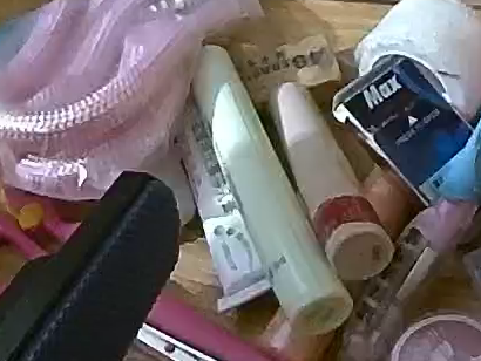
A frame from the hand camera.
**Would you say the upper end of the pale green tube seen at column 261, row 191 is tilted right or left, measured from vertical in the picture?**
left

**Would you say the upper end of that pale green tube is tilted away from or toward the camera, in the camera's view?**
away from the camera

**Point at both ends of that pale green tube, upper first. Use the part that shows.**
column 203, row 46 and column 328, row 332

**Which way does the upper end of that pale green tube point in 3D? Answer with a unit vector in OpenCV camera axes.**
x=-0.26, y=-0.66, z=0.70

